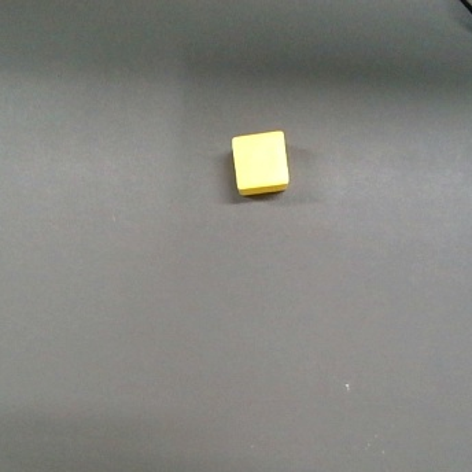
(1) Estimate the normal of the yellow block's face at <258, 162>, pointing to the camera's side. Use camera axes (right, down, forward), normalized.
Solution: x=-0.01, y=-0.06, z=-1.00
